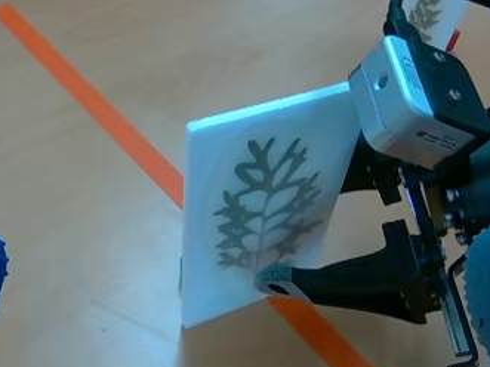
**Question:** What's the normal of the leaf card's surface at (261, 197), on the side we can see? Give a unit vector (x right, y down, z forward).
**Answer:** x=0.40, y=0.67, z=-0.62

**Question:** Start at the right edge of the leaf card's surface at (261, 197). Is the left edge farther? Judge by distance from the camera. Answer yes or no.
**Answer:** no

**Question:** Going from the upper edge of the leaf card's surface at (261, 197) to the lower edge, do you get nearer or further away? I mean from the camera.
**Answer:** further away

